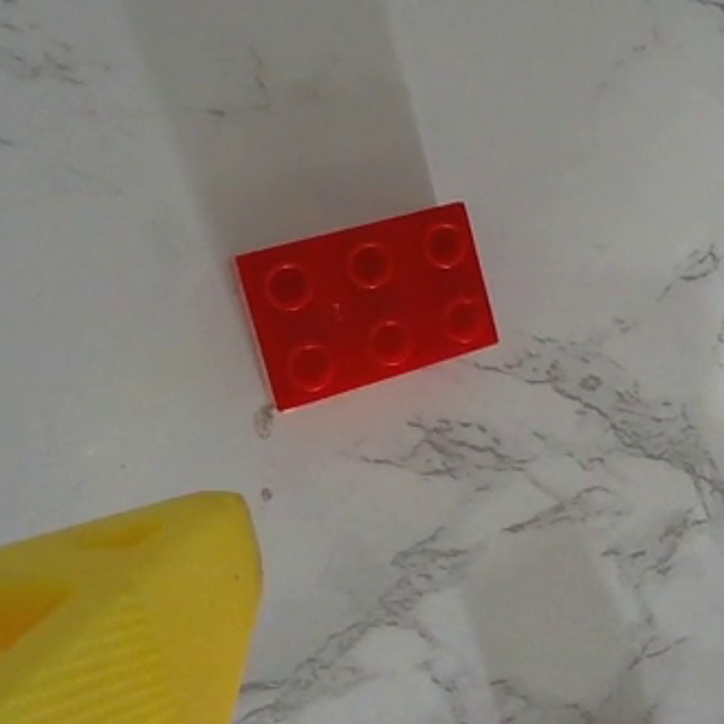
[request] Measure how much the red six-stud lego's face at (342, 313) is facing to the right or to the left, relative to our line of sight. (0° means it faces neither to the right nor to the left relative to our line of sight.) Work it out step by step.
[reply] Normal (right, down, forward): (0.23, 0.12, -0.96)
Result: To the right by 12 degrees.
